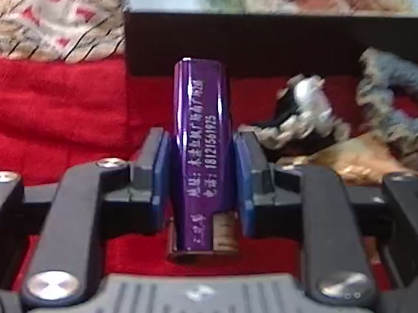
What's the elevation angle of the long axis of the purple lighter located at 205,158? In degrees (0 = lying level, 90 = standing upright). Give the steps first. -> Ends: upper 203,58; lower 206,257
Axis, lower to upper (right, down, forward): (-0.02, -0.88, 0.47)
Up: (0.14, -0.56, -0.81)
Result: 6 degrees
